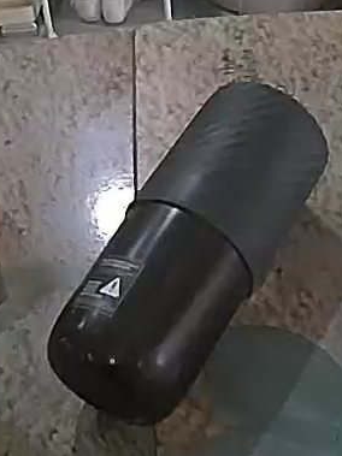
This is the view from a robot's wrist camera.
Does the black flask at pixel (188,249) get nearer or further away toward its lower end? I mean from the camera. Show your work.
Ends: lower (97,408); upper (283,92)
Axis, upper to lower (right, down, forward): (-0.47, 0.75, -0.46)
Result: Nearer
